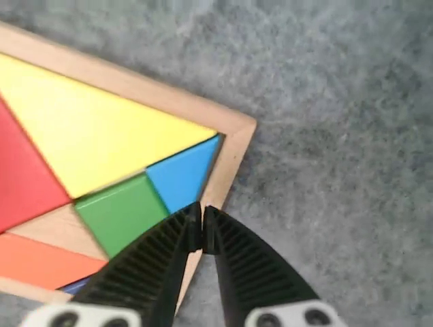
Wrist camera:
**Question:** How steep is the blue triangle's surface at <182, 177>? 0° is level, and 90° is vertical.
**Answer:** 2°.

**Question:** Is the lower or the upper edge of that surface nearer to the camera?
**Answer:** Upper.

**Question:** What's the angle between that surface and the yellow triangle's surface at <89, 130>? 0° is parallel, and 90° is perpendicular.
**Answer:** 1°.

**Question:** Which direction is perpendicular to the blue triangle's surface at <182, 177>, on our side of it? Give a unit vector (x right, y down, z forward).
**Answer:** (0.05, 0.36, -0.93)

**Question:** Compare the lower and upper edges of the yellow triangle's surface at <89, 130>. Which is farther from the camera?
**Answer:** Lower.

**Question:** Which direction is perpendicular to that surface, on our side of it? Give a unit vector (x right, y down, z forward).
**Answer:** (0.04, 0.34, -0.94)

